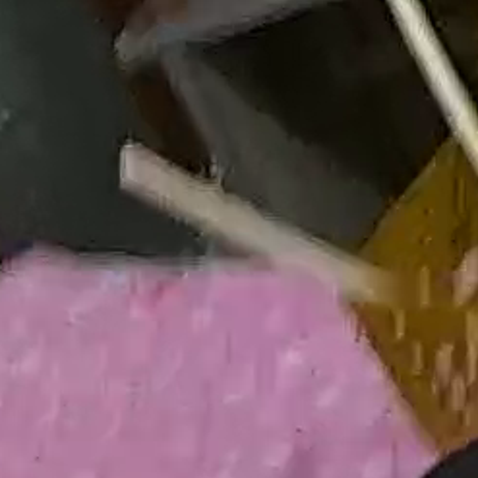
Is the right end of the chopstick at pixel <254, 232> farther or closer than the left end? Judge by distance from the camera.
Farther.
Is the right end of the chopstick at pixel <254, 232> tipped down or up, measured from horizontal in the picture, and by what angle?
Down by 25 degrees.
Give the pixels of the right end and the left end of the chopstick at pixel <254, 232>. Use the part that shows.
<396, 294> and <116, 165>
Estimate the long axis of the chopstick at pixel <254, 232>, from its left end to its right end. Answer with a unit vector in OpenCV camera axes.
x=0.89, y=0.38, z=0.26
